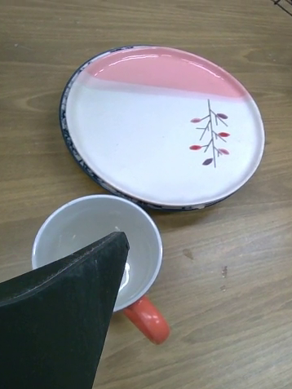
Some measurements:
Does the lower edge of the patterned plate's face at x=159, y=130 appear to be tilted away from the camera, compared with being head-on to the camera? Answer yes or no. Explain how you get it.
Normal (right, down, forward): [0.10, -0.45, -0.89]
Result: No
